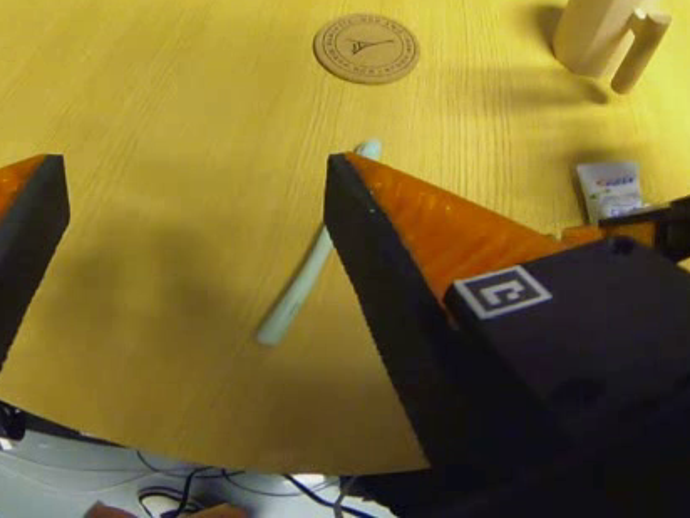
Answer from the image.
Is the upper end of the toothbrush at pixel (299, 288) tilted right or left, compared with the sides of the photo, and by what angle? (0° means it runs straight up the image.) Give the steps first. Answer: Ends: upper (332, 227); lower (262, 346)
Result: 31 degrees right.
